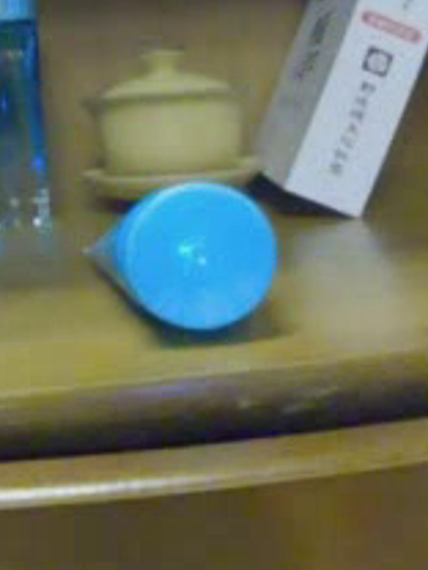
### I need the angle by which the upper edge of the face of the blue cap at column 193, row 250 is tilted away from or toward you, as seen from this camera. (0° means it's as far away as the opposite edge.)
Toward by 1°

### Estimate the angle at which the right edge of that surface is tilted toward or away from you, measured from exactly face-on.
Away by 4°

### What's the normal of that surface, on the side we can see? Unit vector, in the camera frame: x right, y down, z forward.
(0.10, 0.06, -0.99)

